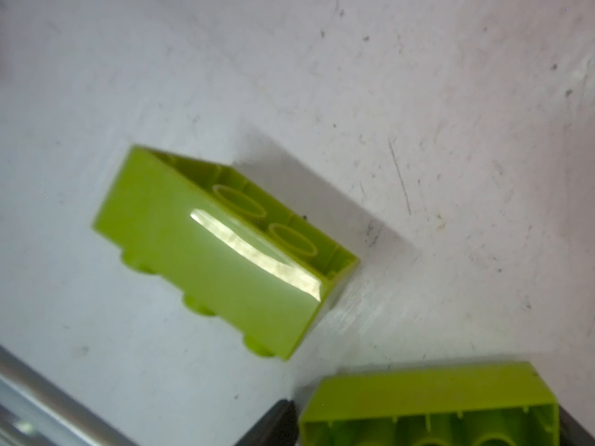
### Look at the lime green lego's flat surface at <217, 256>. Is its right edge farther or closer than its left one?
closer

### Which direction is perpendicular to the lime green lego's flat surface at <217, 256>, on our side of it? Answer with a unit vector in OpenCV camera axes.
(-0.36, 0.05, -0.93)

